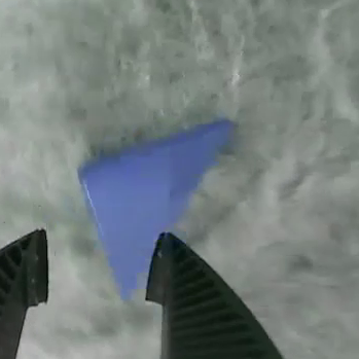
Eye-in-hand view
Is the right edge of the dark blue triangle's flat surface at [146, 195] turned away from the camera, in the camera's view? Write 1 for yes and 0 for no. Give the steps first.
Normal (right, down, forward): (0.24, 0.34, -0.91)
Result: 1
